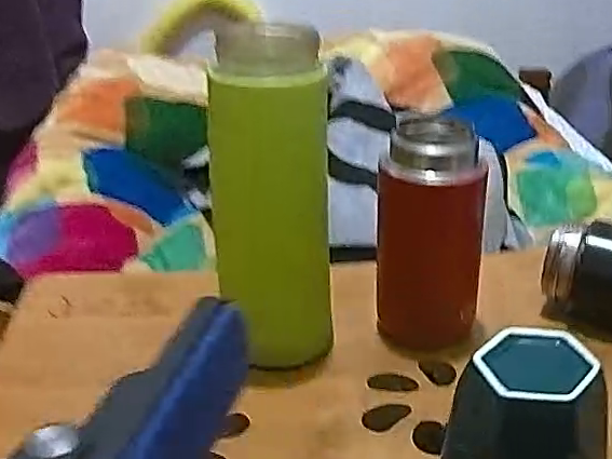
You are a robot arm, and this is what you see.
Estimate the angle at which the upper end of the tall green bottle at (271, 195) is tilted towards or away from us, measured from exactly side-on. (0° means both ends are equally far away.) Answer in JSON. {"direction": "towards", "degrees": 24}
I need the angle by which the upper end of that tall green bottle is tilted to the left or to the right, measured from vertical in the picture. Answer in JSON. {"direction": "left", "degrees": 3}
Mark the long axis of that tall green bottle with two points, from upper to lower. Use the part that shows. (266, 23) and (285, 367)
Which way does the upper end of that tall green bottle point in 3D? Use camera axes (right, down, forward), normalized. [-0.03, -0.90, -0.43]
